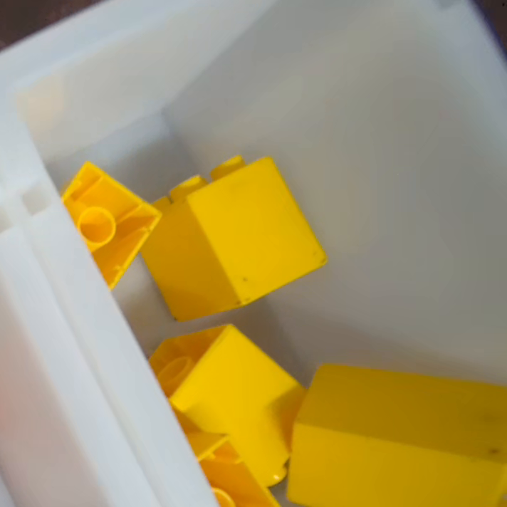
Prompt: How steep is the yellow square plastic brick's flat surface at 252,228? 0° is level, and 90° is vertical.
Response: 1°

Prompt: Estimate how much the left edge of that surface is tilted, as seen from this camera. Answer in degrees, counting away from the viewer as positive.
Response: -39

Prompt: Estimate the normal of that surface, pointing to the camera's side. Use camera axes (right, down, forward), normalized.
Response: [0.61, -0.25, -0.75]

